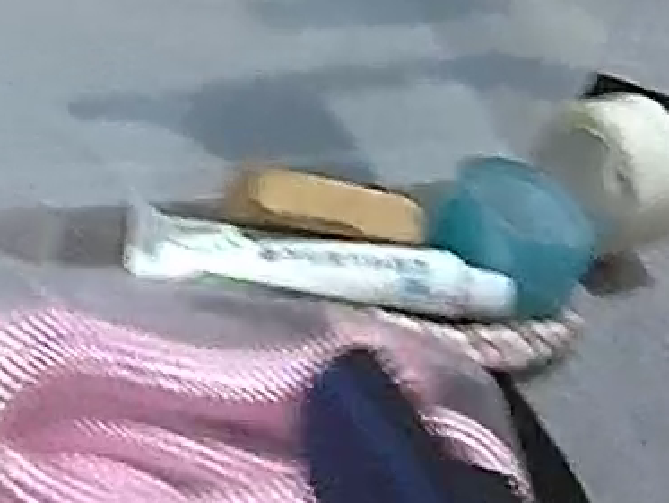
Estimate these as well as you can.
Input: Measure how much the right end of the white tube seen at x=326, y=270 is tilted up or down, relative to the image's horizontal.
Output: 8 deg down.
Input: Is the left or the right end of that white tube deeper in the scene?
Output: The right end.
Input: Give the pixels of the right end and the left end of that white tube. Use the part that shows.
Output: x=528, y=298 and x=123, y=238
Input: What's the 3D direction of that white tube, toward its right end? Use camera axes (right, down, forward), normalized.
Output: [0.97, 0.15, 0.21]
